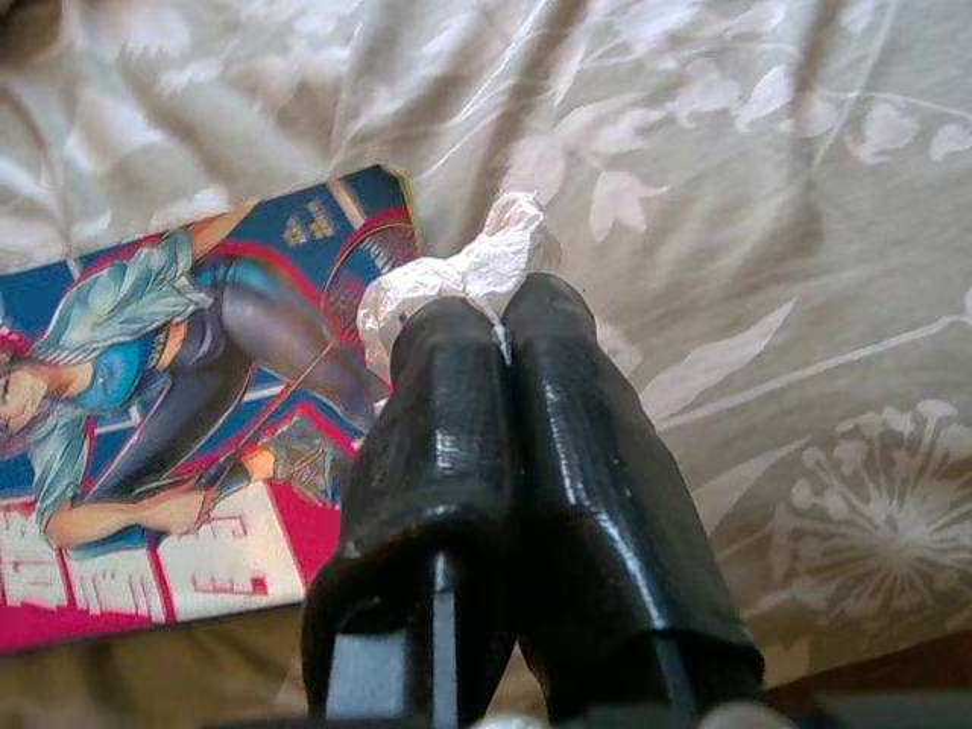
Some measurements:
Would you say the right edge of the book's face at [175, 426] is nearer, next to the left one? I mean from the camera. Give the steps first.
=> Normal (right, down, forward): x=-0.16, y=-0.30, z=-0.94
Result: Yes
